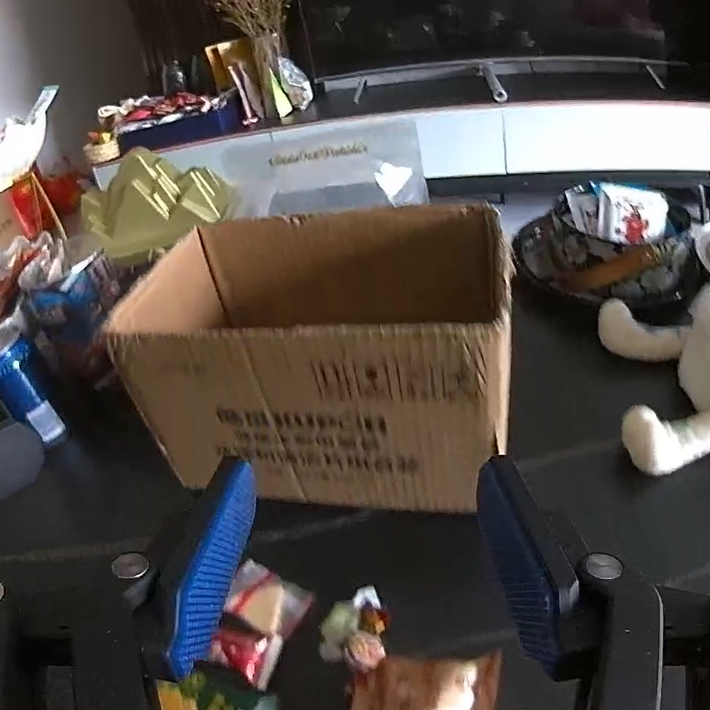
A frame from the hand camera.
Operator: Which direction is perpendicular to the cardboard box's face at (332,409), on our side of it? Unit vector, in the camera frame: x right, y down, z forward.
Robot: [-0.20, 0.64, -0.74]
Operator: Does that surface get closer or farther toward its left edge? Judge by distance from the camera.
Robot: farther
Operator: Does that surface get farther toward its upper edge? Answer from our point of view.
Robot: no
